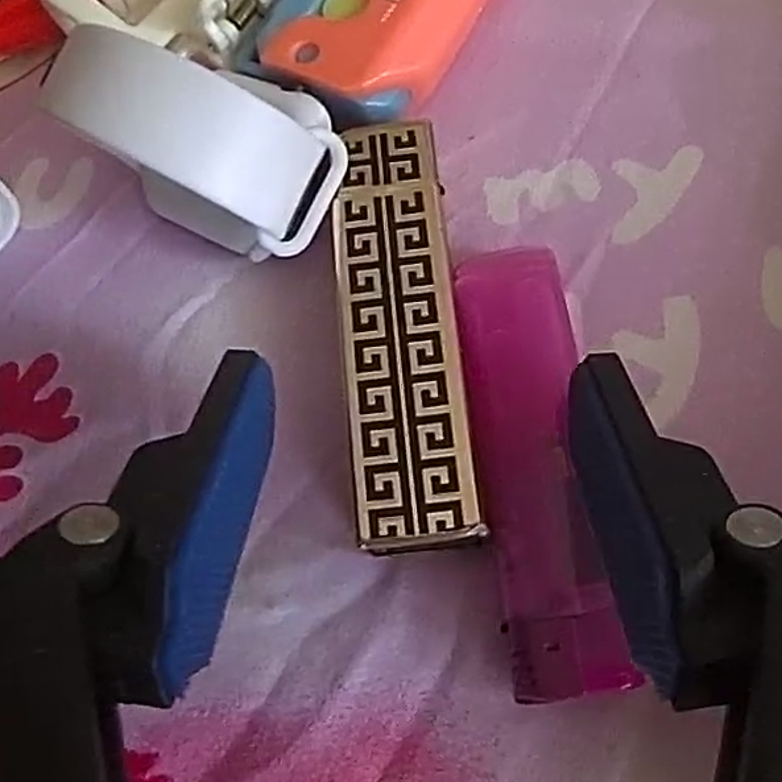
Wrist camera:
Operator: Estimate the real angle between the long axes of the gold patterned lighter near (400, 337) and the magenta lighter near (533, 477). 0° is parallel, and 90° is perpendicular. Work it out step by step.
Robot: Ends: lower (416, 551); upper (385, 123)
Axis, upper to lower (right, down, forward): (0.06, 0.95, -0.30)
Other ends: upper (498, 251); lower (563, 701)
Other axis, lower to upper: (-0.07, -0.94, 0.34)
Result: 3°
